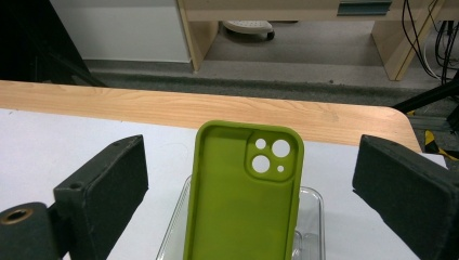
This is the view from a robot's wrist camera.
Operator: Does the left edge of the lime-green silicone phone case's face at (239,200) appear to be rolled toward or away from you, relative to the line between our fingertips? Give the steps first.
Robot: Normal (right, down, forward): x=-0.14, y=-0.07, z=-0.99
Line between the fingertips: x=1.00, y=0.01, z=0.01
Result: Away
